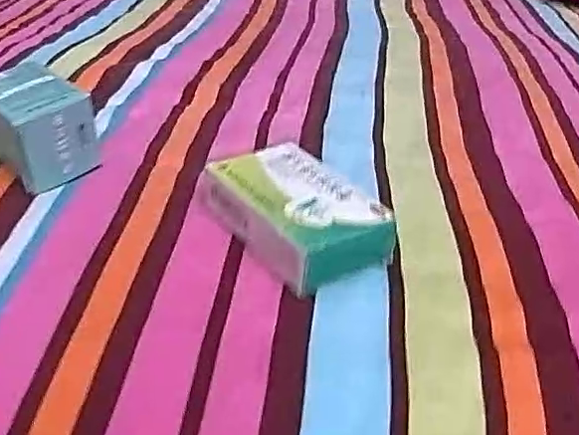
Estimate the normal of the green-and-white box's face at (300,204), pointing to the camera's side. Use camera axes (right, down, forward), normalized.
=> x=0.05, y=-0.82, z=-0.57
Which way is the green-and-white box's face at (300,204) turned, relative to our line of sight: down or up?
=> up
